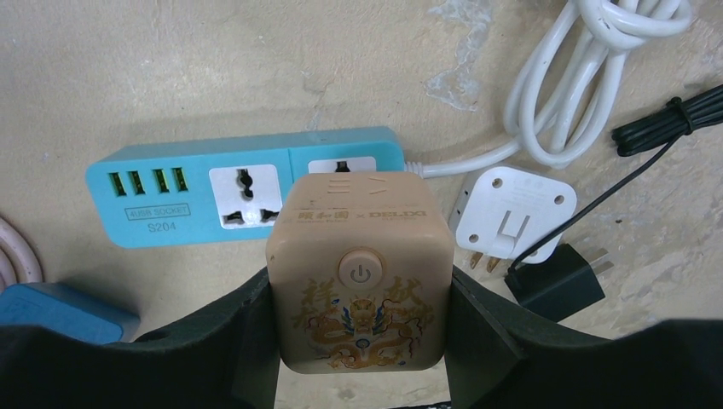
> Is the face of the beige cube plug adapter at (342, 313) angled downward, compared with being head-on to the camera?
Yes.
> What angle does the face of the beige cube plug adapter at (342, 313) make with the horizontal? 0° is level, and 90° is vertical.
6°.
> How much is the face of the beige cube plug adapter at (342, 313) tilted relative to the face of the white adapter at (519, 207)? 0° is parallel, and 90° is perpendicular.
7°.
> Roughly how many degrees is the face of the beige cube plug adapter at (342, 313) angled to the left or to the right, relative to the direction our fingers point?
2° to the right.
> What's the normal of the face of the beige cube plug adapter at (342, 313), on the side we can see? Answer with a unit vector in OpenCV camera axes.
x=0.01, y=0.29, z=-0.96
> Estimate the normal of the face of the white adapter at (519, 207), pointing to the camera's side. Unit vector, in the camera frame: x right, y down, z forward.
x=0.01, y=0.40, z=-0.92
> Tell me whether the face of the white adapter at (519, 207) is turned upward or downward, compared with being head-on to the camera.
Downward.
